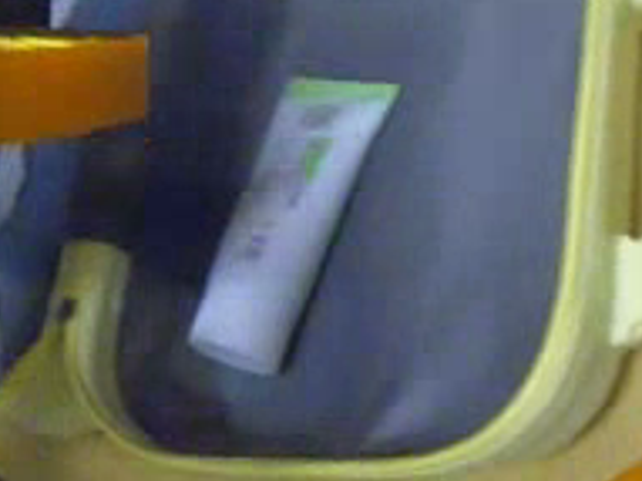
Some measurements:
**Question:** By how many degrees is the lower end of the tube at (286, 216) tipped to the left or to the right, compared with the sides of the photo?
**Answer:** 22° to the left.

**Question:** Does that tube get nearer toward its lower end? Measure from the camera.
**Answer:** Yes.

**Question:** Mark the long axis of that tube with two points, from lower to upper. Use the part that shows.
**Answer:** (232, 368) and (351, 67)

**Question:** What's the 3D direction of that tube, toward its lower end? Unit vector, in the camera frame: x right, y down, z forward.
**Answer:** (-0.32, 0.87, -0.38)

